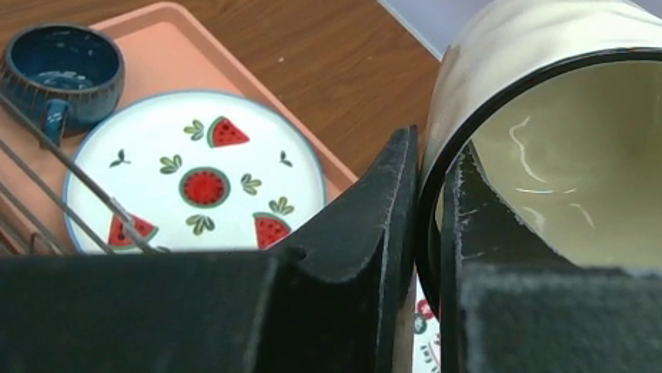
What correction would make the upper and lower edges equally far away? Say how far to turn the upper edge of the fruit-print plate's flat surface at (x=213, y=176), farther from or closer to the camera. Turn it closer to the camera by 30 deg.
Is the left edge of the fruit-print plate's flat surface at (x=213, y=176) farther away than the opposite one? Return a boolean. False
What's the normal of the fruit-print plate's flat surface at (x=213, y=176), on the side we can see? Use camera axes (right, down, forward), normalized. (0.32, -0.48, -0.81)
